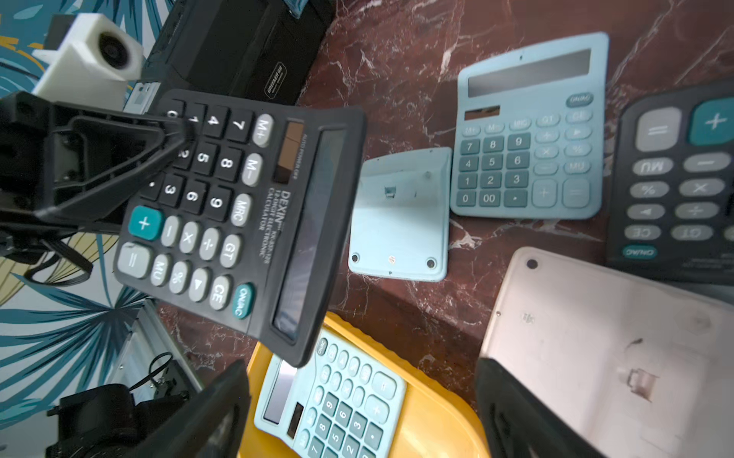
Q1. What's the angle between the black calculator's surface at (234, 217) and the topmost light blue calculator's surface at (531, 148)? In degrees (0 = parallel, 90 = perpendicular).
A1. 20°

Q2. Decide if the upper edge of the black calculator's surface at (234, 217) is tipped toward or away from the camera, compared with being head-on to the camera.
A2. away

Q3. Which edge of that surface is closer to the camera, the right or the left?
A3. right

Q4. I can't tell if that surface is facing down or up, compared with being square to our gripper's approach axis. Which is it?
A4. up

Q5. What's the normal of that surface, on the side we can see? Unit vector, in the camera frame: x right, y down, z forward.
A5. [-0.20, -0.10, -0.98]

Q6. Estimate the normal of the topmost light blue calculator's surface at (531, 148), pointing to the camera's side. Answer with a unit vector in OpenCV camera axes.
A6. [-0.52, -0.14, -0.85]

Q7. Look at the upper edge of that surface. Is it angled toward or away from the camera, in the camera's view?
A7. away

